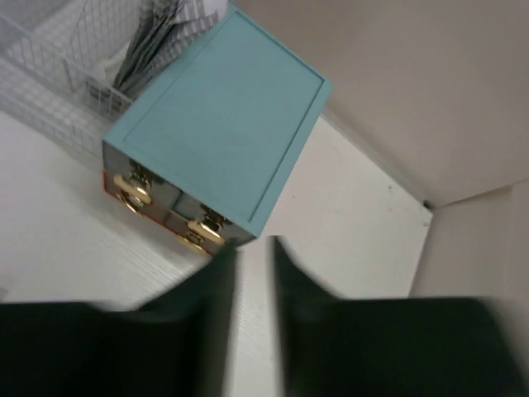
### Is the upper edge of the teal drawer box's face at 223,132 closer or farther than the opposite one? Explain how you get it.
Normal (right, down, forward): x=0.41, y=-0.30, z=-0.86
Result: Farther.

